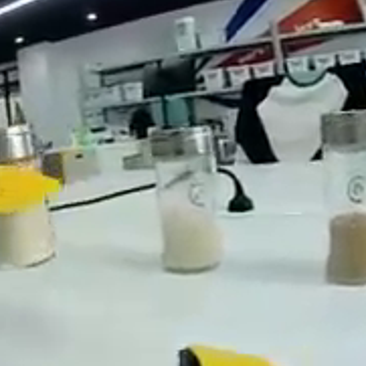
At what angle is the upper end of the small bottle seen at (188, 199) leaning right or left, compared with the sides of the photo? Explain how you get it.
Ends: upper (181, 127); lower (191, 271)
Result: 4° left

